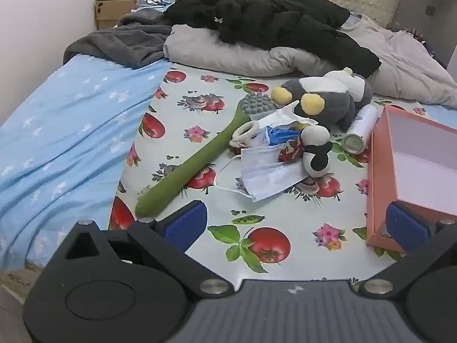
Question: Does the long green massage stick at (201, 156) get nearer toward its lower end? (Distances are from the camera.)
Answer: yes

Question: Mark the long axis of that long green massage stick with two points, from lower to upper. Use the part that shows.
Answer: (140, 220) and (265, 94)

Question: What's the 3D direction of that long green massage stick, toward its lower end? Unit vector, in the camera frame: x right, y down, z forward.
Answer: [-0.51, 0.60, -0.61]

